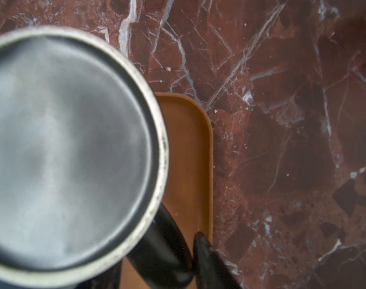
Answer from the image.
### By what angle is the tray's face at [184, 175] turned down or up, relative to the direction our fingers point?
28 degrees up

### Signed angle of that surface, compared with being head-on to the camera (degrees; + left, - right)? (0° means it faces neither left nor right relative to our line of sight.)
-9

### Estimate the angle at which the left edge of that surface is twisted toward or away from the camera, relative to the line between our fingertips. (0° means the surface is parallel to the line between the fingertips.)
1 degree away from the camera

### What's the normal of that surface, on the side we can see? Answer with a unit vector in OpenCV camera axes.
x=0.15, y=-0.02, z=-0.99

